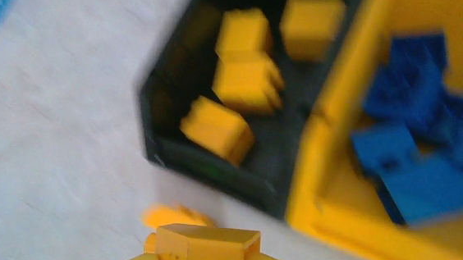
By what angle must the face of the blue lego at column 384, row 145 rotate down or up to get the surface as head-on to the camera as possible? Turn it down by 16°
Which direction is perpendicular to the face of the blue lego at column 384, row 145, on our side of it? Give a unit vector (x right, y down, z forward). x=-0.31, y=-0.32, z=-0.89
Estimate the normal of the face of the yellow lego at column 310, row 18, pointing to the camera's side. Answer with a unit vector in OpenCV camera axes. x=-0.32, y=-0.35, z=-0.88
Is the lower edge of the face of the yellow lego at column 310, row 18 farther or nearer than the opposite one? Nearer
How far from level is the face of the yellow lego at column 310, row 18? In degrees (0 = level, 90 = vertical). 2°
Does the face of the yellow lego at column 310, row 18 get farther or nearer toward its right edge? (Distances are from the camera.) Nearer
